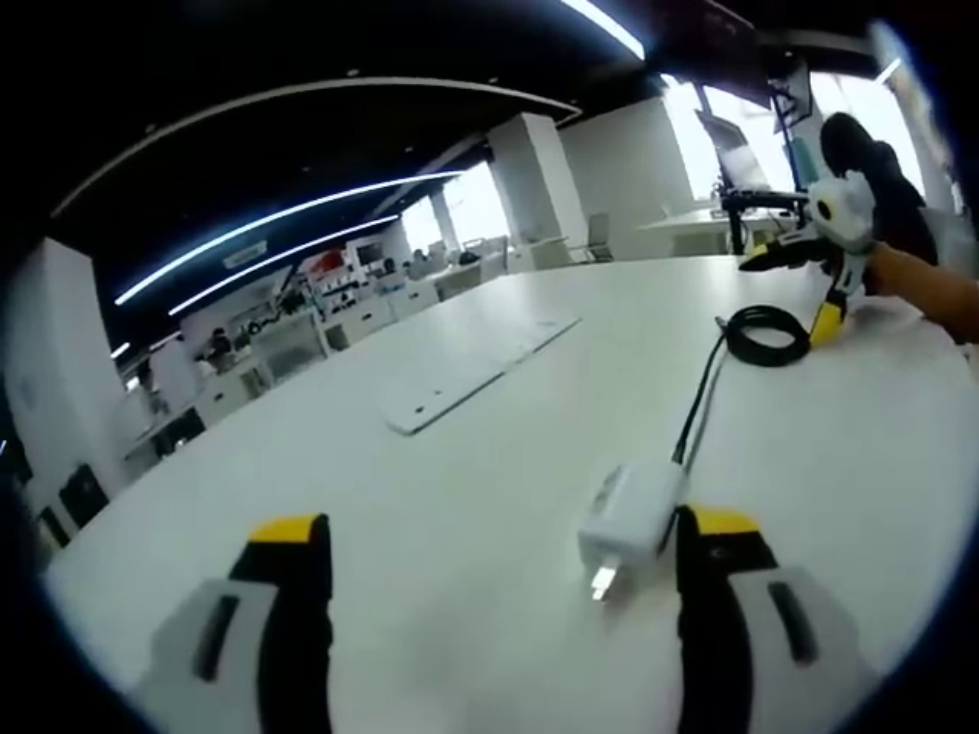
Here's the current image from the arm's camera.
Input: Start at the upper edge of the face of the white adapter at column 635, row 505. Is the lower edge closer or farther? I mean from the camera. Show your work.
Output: Normal (right, down, forward): [-0.39, -0.87, -0.30]
Result: closer
